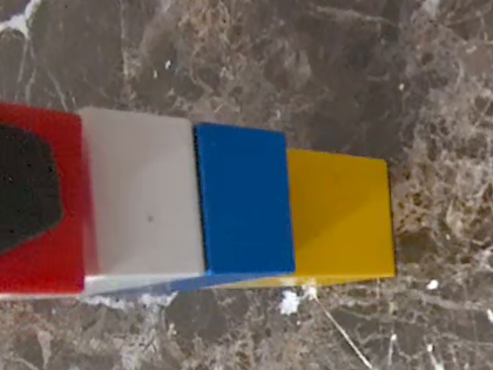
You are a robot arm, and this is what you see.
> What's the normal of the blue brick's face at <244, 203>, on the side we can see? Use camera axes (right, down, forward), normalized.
[0.49, -0.19, -0.85]
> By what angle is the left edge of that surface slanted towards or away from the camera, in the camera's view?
towards by 29 degrees
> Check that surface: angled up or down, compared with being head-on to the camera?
up
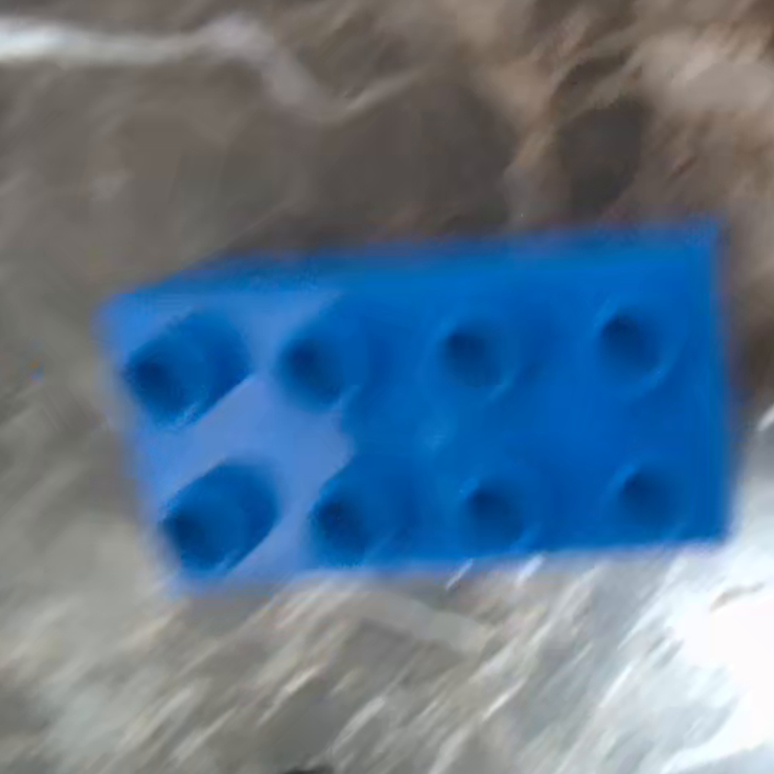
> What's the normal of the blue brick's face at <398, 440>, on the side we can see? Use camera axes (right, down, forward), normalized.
[-0.38, 0.34, -0.86]
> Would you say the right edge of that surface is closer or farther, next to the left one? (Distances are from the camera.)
closer
